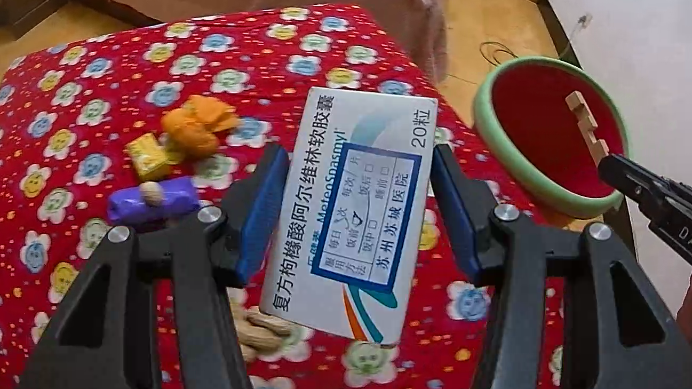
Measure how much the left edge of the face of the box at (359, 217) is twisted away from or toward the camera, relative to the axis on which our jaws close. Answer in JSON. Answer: {"direction": "away", "degrees": 9}
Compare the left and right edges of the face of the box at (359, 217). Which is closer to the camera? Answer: right
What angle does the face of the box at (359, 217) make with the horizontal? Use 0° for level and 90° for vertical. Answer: 26 degrees
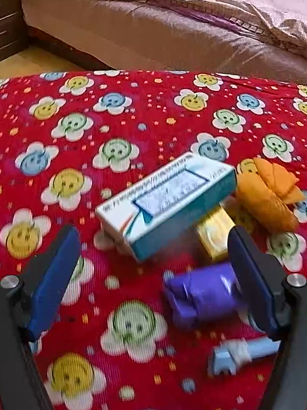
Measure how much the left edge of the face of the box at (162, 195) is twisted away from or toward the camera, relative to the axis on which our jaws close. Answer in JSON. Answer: {"direction": "away", "degrees": 14}
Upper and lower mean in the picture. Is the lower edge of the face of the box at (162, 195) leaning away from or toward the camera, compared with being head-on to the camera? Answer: toward
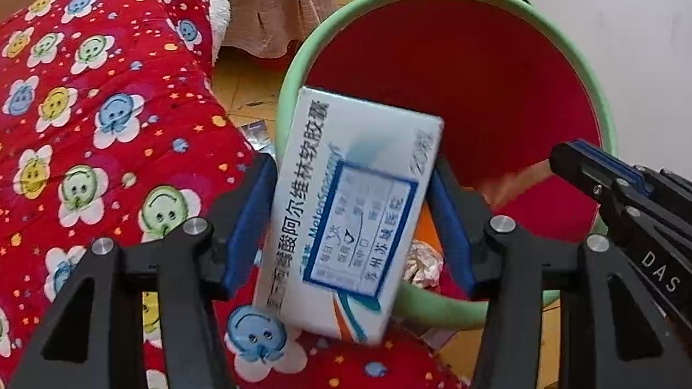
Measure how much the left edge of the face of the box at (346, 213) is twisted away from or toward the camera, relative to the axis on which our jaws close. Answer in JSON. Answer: {"direction": "away", "degrees": 6}
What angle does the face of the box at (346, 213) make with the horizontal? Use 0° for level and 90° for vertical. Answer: 22 degrees
